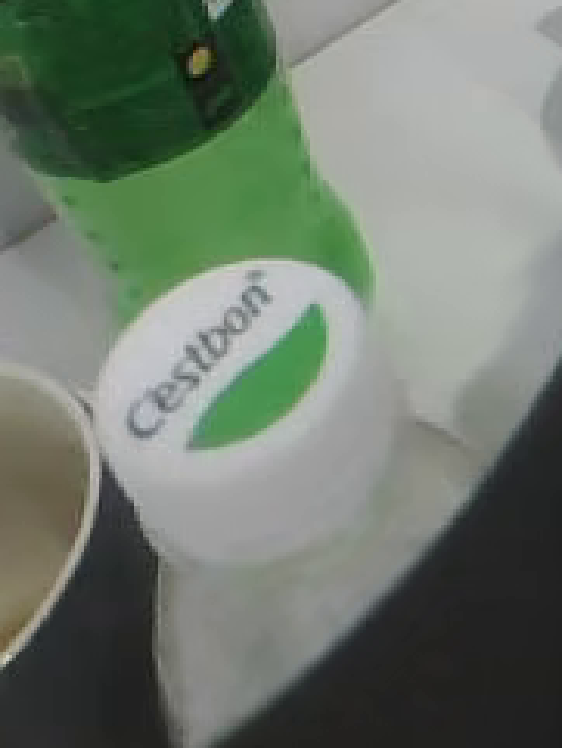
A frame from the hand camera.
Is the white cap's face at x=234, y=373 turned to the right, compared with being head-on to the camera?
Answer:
No.
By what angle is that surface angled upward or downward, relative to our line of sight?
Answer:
36 deg upward.
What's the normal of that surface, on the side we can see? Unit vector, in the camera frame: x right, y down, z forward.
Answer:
[-0.30, -0.56, -0.77]
